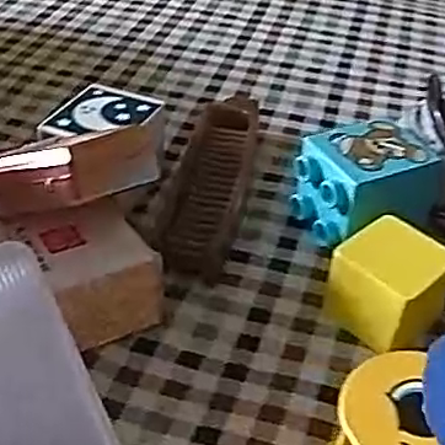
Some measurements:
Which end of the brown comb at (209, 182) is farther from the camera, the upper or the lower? Upper.
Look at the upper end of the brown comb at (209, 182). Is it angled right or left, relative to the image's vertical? Right.
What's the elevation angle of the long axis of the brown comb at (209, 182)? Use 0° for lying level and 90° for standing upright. 1 degree.
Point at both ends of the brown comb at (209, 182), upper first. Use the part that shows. (240, 93) and (177, 270)
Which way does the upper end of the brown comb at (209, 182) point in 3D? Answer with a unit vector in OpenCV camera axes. [0.18, -0.59, 0.79]
